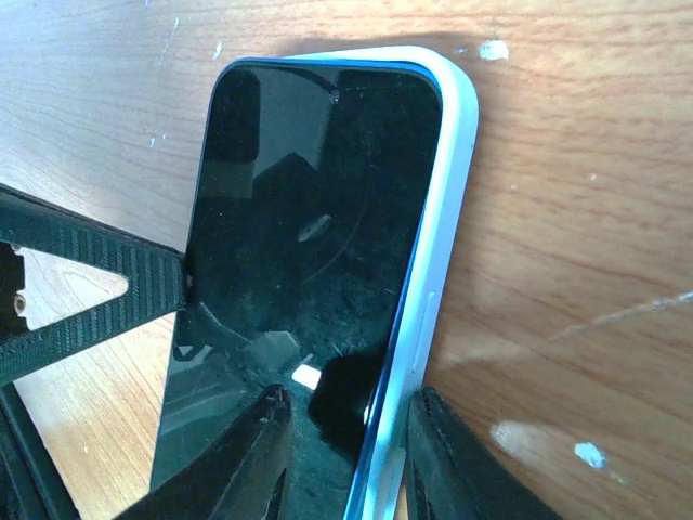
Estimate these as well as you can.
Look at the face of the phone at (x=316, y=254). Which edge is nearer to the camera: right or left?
the right edge
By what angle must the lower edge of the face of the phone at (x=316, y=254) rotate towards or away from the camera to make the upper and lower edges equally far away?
turn it 1 degree away from the camera
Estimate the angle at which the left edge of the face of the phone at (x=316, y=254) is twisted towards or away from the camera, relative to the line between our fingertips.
35 degrees away from the camera
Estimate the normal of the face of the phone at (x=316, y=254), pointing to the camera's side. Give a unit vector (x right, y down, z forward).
[-0.60, 0.00, -0.80]
